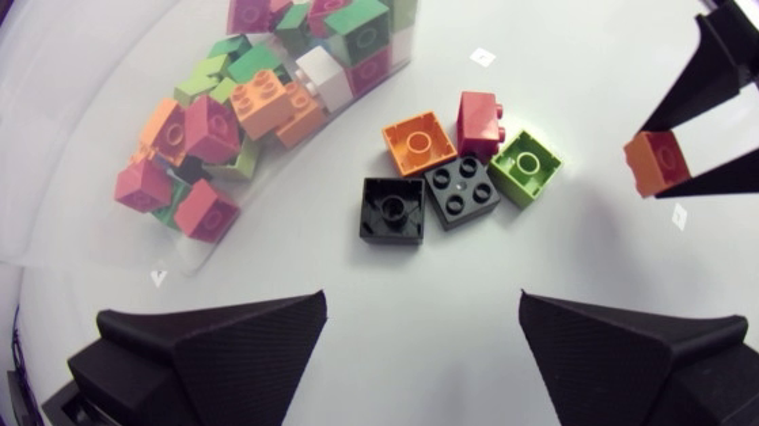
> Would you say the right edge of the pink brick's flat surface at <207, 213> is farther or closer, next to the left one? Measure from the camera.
farther
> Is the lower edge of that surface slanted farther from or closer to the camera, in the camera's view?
farther
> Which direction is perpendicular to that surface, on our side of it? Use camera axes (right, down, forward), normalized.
x=0.74, y=0.64, z=-0.22
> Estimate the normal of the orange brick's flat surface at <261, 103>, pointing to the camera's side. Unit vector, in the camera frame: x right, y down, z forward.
x=0.71, y=0.68, z=-0.20
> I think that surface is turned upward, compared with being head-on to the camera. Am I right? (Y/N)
N
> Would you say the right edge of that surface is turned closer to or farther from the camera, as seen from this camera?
farther
